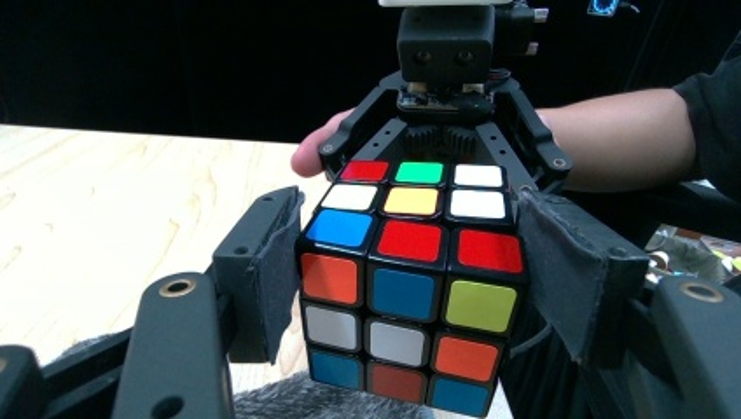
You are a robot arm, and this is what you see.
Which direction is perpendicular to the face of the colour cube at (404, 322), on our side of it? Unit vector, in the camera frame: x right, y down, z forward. (-0.25, 0.42, -0.87)
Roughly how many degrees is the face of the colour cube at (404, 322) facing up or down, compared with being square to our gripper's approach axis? down by 8 deg
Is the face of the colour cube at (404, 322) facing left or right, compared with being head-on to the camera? left
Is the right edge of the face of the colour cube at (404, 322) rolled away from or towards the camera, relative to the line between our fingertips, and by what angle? towards by 14 deg
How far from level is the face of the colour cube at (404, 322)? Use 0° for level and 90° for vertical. 85 deg
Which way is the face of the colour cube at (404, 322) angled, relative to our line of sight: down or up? down
